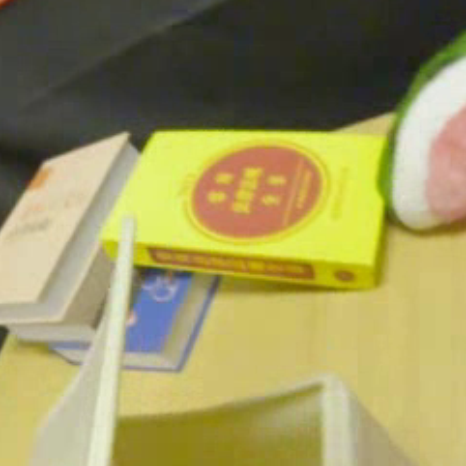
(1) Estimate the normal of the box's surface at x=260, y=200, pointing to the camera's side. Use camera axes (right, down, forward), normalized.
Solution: [-0.21, -0.59, -0.78]
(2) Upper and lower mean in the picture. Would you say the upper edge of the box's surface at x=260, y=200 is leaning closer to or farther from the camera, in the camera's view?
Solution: Farther from the camera
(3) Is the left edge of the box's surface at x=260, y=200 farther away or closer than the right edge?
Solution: Farther away
